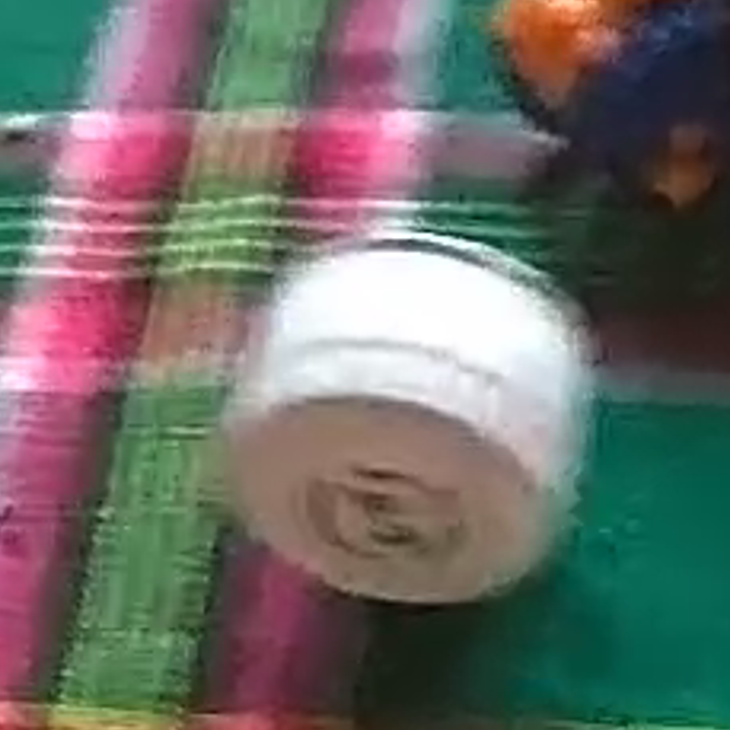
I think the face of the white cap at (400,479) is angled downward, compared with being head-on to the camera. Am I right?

yes

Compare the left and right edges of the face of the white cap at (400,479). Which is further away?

the left edge

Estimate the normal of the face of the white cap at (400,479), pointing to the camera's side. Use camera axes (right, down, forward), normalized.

[-0.23, 0.64, -0.74]

